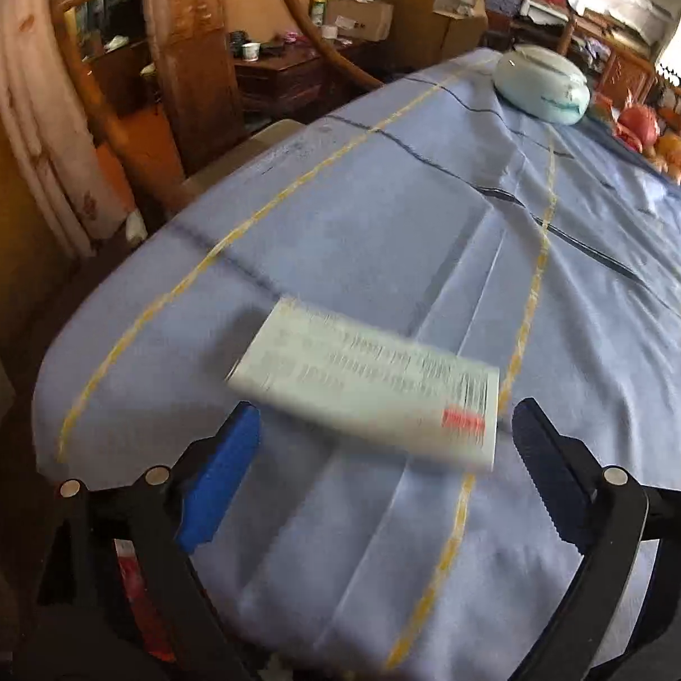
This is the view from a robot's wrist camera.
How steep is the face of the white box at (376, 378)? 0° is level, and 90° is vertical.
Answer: 4°.
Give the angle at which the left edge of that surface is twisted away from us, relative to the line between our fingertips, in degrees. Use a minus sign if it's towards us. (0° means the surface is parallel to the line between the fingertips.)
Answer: -10
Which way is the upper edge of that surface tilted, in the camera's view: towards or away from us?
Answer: Away from us.
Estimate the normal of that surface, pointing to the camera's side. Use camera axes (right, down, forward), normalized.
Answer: [0.08, -0.53, -0.84]
